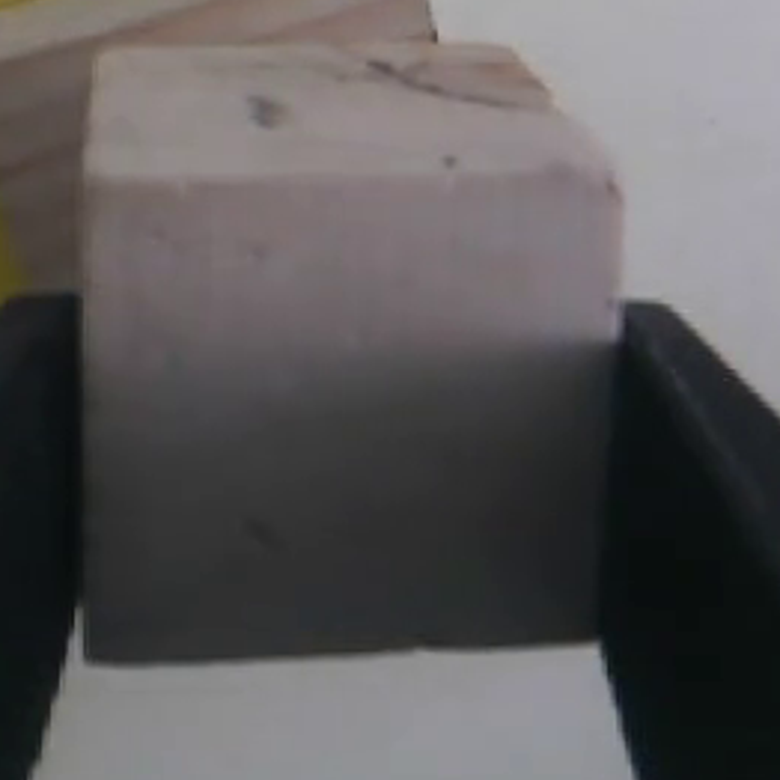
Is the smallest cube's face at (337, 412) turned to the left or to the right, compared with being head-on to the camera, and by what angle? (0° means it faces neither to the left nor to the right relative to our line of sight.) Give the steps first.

Normal (right, down, forward): [0.11, 0.31, -0.94]
Result: 5° to the right

